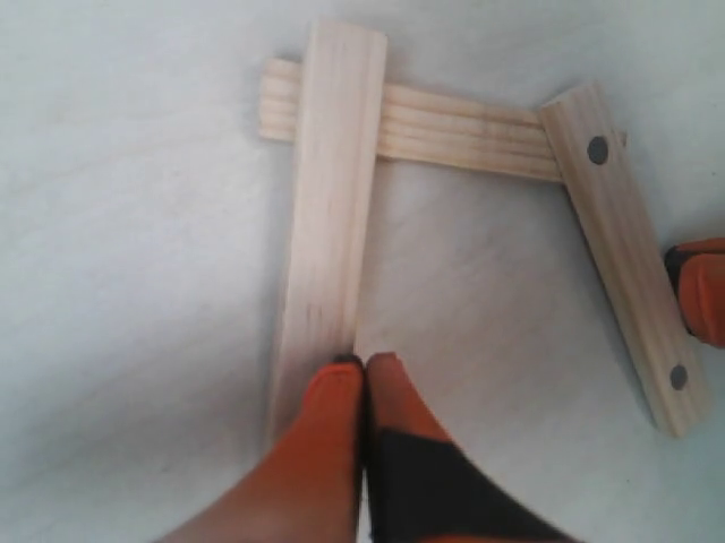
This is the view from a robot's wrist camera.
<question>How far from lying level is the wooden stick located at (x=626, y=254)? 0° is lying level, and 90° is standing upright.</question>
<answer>2°.</answer>
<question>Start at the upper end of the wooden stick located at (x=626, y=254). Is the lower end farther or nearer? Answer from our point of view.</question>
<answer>Farther.</answer>
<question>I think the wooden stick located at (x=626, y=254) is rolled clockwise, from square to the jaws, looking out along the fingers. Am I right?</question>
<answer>No.</answer>
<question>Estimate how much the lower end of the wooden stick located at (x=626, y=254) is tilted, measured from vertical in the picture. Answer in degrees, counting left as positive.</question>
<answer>-20</answer>
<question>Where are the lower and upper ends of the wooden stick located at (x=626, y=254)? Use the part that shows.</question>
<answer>(x=690, y=434) and (x=568, y=91)</answer>
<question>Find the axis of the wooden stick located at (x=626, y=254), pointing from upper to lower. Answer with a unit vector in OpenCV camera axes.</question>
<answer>x=0.39, y=0.90, z=0.20</answer>
